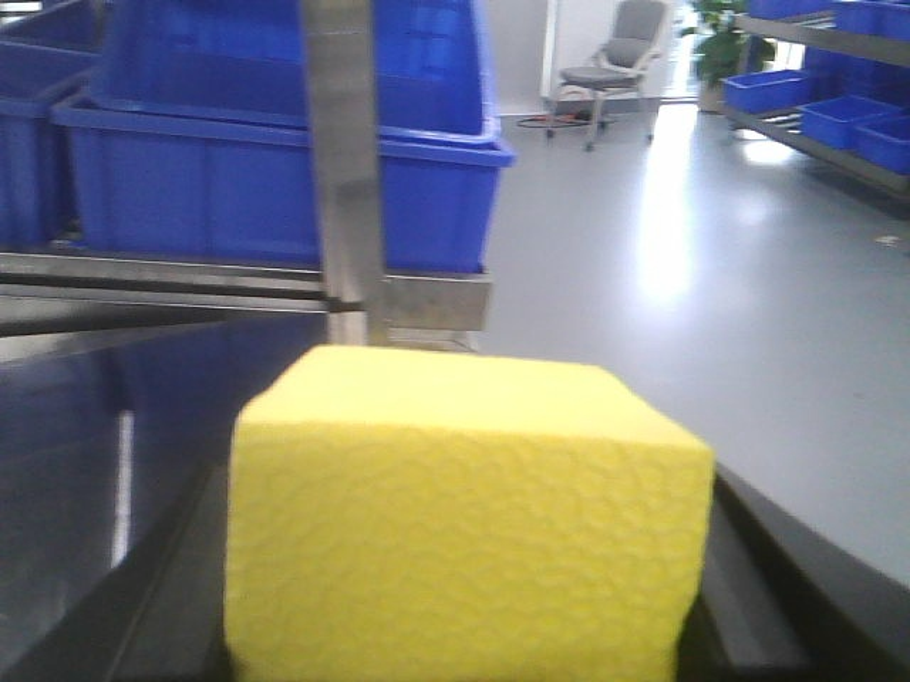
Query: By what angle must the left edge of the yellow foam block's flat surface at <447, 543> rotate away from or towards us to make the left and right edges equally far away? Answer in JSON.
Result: {"turn": "away", "degrees": 5}
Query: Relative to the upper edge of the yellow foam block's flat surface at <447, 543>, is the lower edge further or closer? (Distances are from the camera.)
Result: Further.
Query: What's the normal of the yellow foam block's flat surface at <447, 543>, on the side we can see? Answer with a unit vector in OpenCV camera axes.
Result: (0.09, 0.27, -0.96)
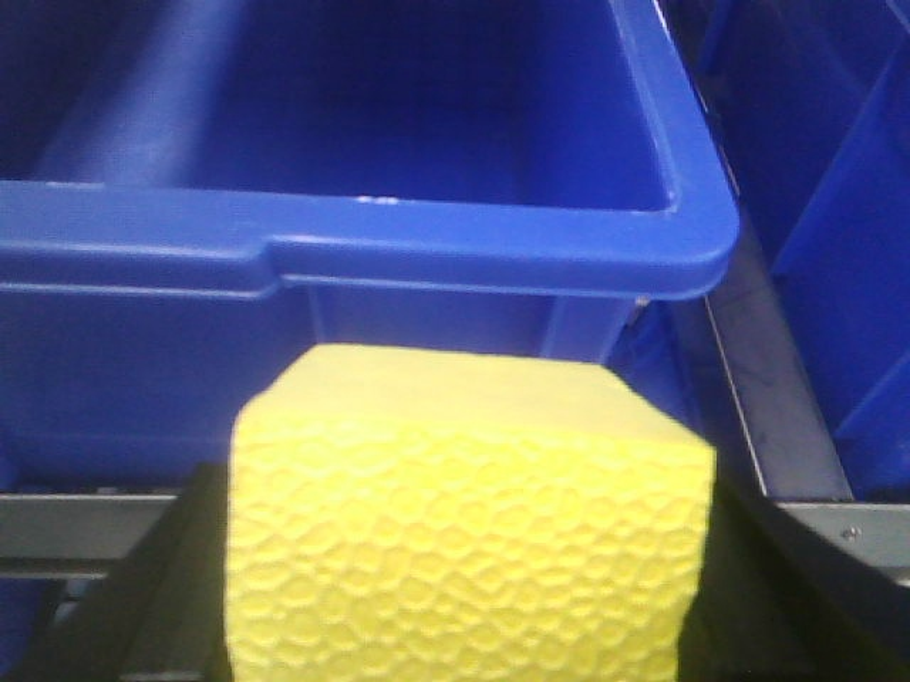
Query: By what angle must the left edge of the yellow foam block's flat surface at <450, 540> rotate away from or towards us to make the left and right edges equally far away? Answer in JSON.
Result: {"turn": "away", "degrees": 6}
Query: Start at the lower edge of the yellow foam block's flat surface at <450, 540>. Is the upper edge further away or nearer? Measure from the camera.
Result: Nearer.
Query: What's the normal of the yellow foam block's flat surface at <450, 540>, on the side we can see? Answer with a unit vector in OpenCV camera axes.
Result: (0.11, 0.13, -0.99)
